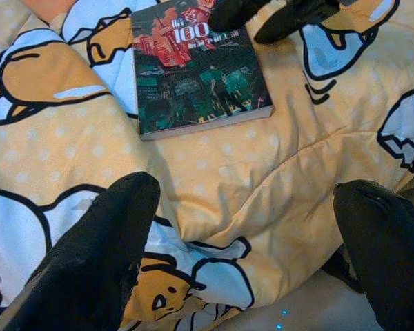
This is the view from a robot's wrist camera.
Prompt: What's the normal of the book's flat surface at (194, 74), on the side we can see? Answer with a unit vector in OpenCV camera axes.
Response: [-0.17, -0.41, -0.90]

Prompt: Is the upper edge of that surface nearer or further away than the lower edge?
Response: Further away

